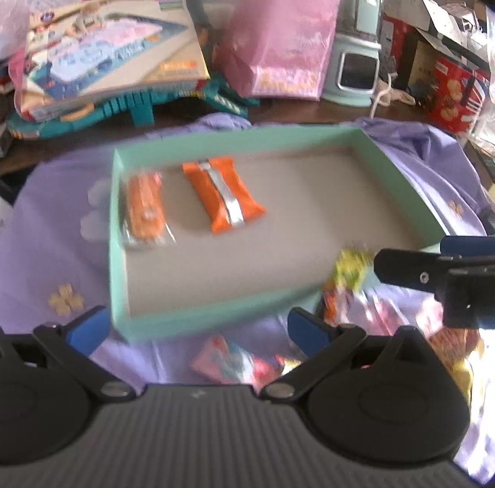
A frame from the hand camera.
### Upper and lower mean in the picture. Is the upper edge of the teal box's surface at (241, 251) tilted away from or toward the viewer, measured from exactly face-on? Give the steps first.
Normal (right, down, forward): x=0.13, y=-0.57, z=-0.81
Result: Away.

